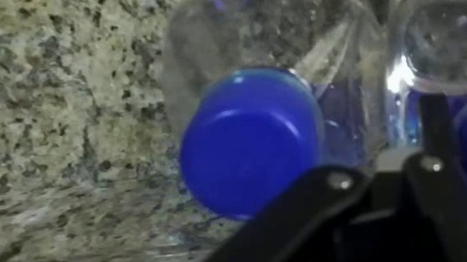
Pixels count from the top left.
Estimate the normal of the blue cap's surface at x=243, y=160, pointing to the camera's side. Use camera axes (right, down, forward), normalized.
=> [-0.21, 0.39, -0.90]
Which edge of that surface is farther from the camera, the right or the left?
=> Left
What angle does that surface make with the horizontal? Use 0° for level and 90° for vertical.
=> 3 degrees
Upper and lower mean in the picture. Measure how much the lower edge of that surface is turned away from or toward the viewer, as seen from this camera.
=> Away by 26 degrees
